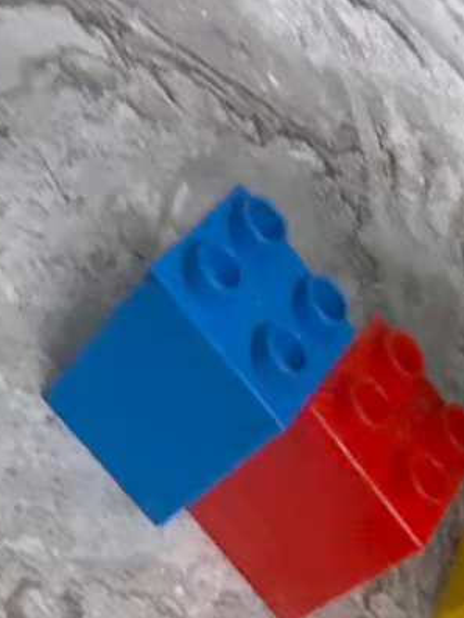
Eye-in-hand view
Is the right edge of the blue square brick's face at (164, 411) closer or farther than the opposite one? closer
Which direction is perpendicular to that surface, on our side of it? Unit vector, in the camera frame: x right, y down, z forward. (-0.46, 0.43, -0.78)
